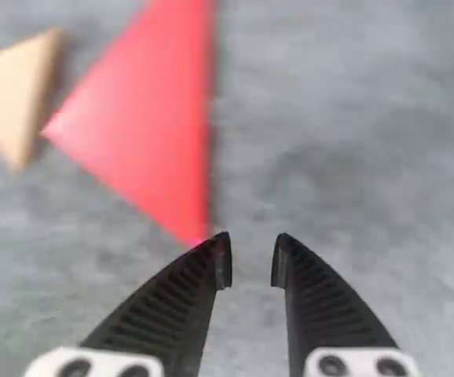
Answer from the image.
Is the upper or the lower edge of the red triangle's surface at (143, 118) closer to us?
Upper.
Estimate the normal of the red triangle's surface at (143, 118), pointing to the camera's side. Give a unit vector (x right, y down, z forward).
(-0.06, 0.40, -0.92)
